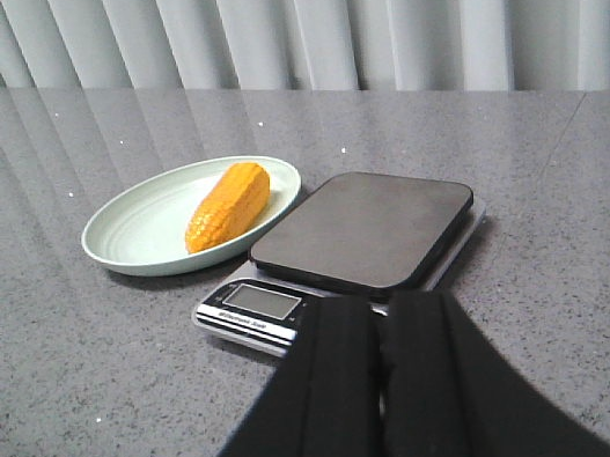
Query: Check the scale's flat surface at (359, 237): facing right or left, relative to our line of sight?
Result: Left
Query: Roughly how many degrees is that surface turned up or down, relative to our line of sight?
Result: 57 degrees up
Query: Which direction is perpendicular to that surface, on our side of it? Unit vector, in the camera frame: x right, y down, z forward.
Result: (-0.21, -0.84, -0.51)
